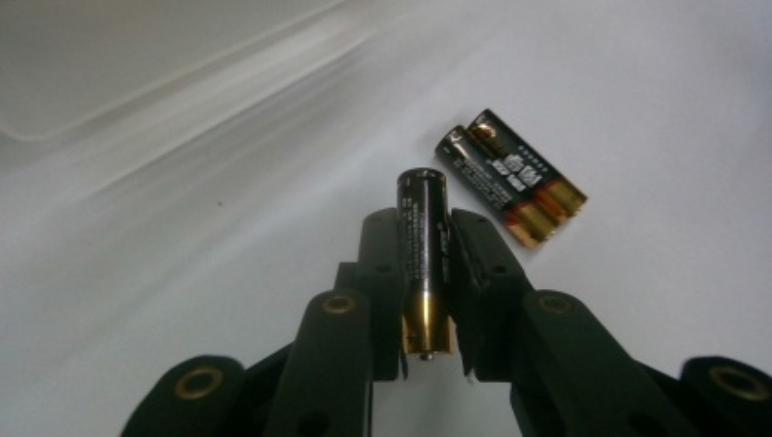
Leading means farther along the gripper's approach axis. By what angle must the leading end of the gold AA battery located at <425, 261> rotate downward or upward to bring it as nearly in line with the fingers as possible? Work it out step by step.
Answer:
Ends: upper <422, 168>; lower <429, 359>
Axis, lower to upper (right, down, forward): (0.00, -0.94, 0.34)
Fingers: (0.00, -0.30, 0.95)
Result: Turn it down by 53 degrees.
